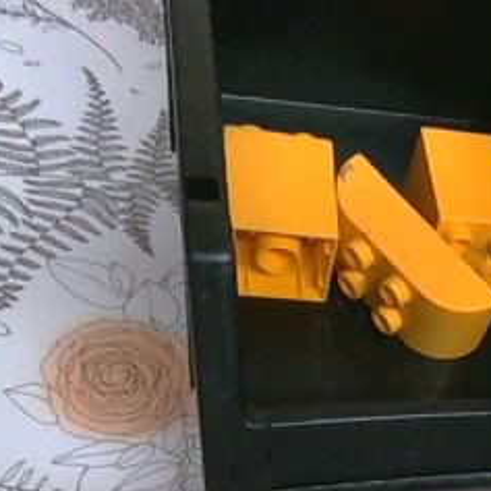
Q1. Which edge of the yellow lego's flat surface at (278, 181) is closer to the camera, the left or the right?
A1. the left edge

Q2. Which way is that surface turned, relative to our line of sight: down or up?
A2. up

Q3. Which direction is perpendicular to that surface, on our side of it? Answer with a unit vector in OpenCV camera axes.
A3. (0.08, -0.61, -0.79)

